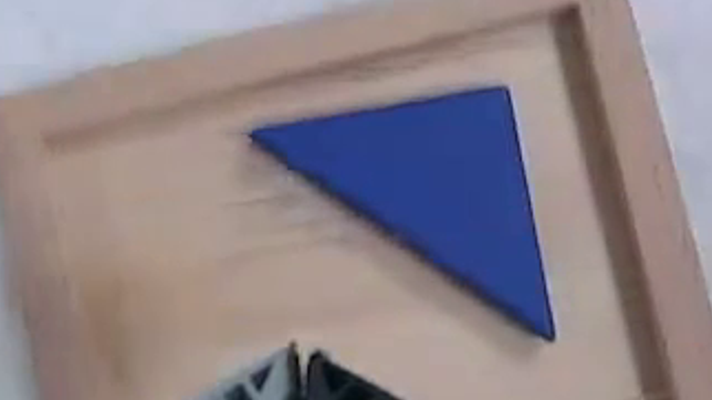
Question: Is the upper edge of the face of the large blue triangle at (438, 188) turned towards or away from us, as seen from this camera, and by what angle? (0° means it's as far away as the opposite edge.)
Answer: 6° away

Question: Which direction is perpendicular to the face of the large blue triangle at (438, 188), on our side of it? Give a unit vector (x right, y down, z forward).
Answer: [-0.08, -0.09, -0.99]

